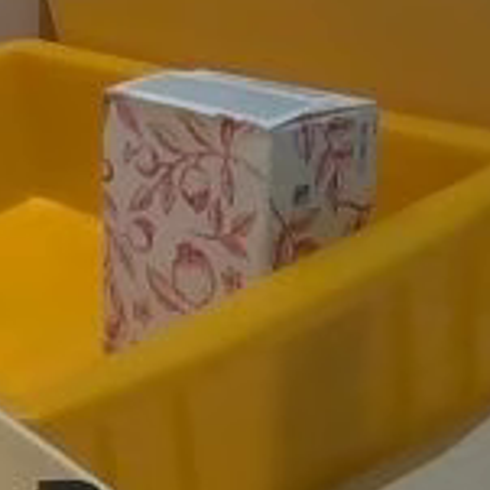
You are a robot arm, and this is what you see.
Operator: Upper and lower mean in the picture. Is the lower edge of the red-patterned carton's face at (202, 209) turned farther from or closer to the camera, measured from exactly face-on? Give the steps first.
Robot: Normal (right, down, forward): [-0.70, 0.29, -0.65]
Result: Farther.
